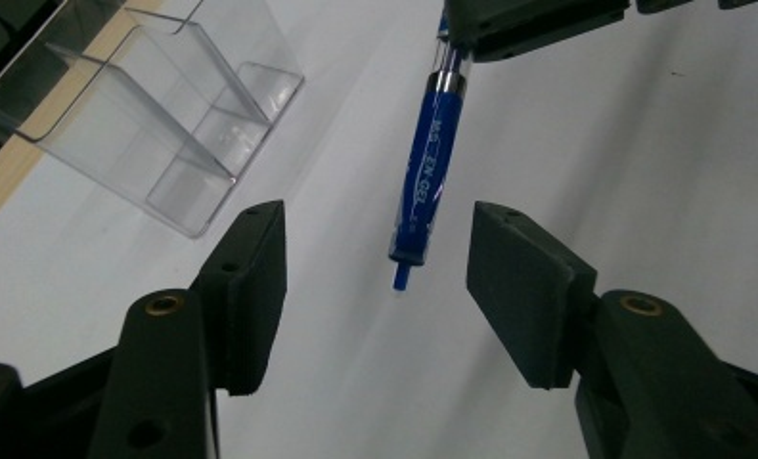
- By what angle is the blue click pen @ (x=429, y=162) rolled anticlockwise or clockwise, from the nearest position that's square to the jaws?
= 12° clockwise
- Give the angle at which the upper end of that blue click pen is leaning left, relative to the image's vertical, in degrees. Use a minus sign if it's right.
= -13
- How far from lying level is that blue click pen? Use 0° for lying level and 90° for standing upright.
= 27°
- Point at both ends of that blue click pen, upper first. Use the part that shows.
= (x=462, y=19) and (x=398, y=290)
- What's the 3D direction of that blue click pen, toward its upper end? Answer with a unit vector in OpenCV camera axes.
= [0.22, -0.97, -0.14]
